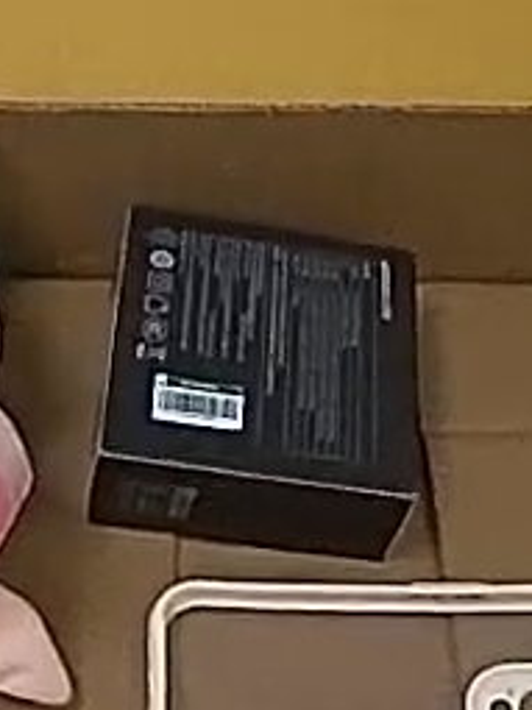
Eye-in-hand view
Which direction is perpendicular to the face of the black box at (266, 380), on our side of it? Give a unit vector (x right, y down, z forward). [0.17, -0.56, -0.81]
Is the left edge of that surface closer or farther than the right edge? closer
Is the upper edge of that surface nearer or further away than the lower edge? further away
